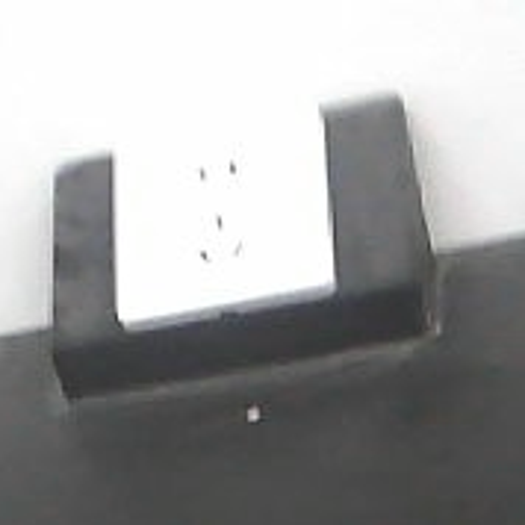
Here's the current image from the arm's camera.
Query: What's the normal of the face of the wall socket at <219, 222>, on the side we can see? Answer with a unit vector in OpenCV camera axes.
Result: x=-0.24, y=-0.61, z=-0.76
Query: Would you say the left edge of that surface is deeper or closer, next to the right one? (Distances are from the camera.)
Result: deeper
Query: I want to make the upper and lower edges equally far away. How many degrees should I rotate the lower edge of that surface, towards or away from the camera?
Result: turn it away from the camera by 40°
